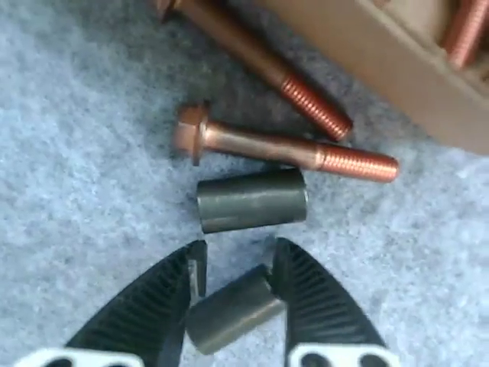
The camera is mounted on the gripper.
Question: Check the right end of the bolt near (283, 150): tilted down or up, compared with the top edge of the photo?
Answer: down

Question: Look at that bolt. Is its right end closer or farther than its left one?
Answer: farther

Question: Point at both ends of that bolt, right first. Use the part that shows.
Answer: (399, 171) and (174, 129)

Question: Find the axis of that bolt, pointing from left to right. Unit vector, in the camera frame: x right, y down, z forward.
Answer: (0.98, 0.17, 0.12)

